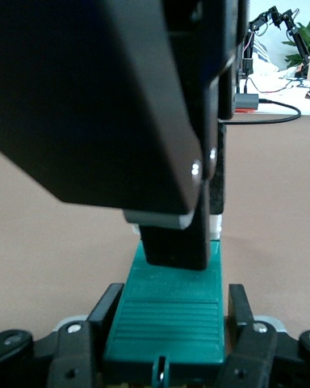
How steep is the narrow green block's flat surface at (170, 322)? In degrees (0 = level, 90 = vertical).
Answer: 3°
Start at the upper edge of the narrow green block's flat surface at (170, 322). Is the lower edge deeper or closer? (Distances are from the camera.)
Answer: closer
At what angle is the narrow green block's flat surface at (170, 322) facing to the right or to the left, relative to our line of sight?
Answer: left by 4°
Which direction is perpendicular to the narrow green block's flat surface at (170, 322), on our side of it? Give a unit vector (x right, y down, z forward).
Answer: [-0.06, -0.87, -0.49]
